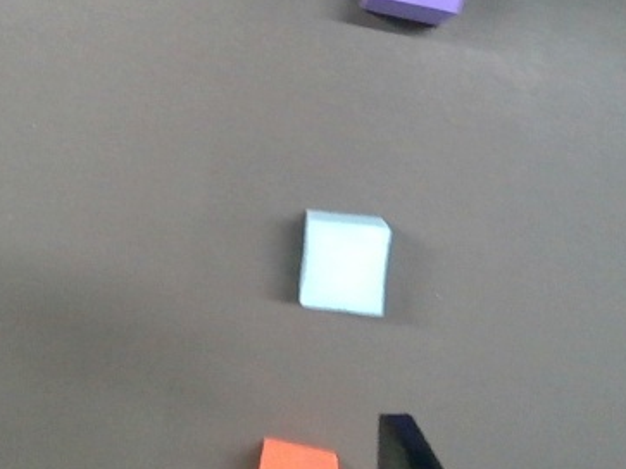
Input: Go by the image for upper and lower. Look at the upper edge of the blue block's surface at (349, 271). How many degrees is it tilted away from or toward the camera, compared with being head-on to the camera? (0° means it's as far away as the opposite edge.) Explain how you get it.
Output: Normal (right, down, forward): (0.01, 0.15, -0.99)
Result: 12 degrees toward the camera
